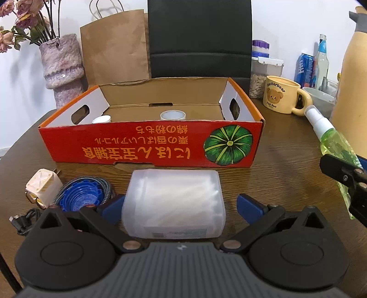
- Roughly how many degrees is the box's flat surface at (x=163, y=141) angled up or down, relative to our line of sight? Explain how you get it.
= Normal (right, down, forward): (-0.06, 0.62, -0.78)
Result: down by 36°
